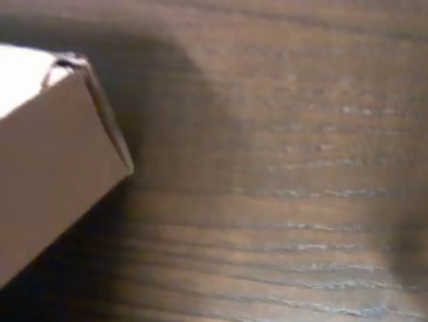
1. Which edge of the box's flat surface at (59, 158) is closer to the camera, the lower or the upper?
Upper.
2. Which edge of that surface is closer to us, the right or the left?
Left.
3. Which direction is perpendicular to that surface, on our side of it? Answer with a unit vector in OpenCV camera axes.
x=0.83, y=0.13, z=-0.55
